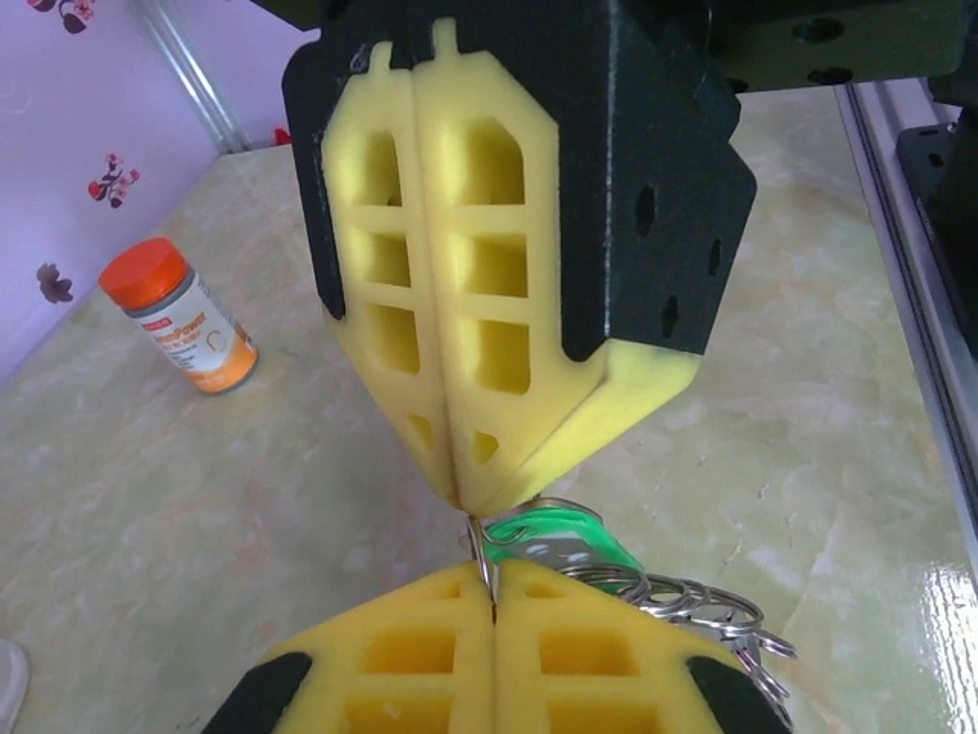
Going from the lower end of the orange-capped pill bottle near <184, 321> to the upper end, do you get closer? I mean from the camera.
yes
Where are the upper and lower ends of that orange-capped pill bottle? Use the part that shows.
<126, 251> and <238, 385>
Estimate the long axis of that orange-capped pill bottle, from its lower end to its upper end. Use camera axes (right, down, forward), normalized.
x=-0.29, y=-0.68, z=-0.67
